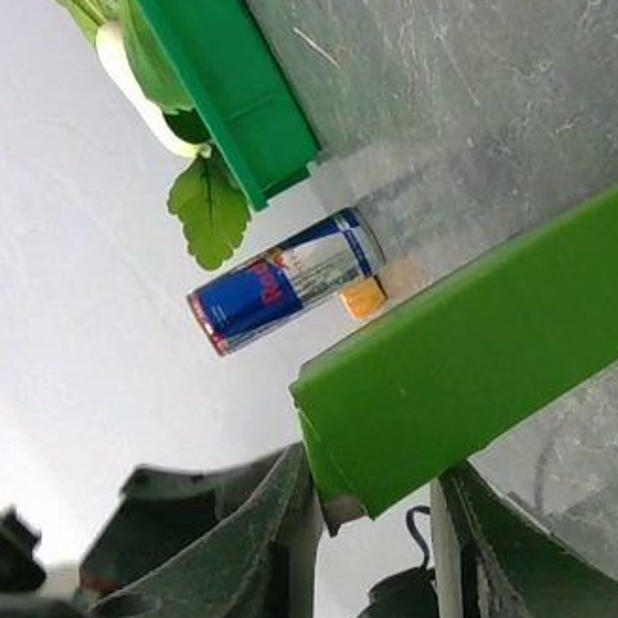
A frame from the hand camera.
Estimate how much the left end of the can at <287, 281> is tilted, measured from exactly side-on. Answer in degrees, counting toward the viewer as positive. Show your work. Ends: left <201, 327>; right <372, 235>
Axis, right to left (right, down, forward): [-0.88, 0.48, -0.04]
Result: 2
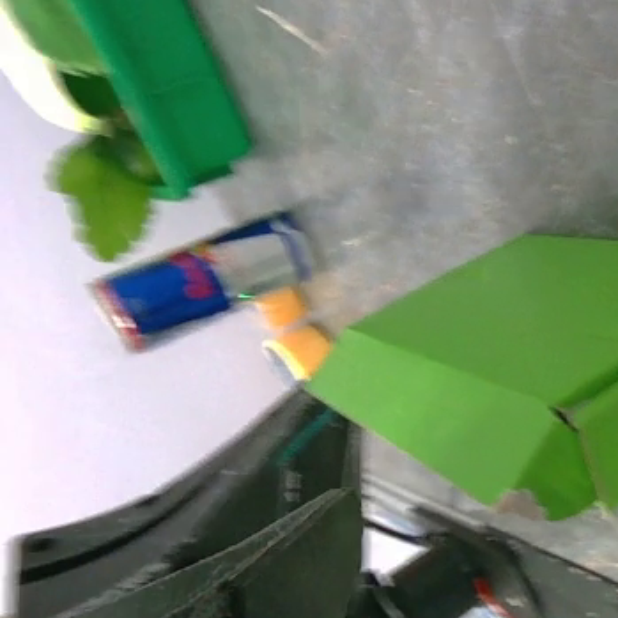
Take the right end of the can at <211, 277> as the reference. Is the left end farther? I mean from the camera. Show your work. Ends: left <107, 318>; right <306, 240>
Axis, right to left (right, down, forward): [-0.86, 0.42, -0.31]
Result: Nope
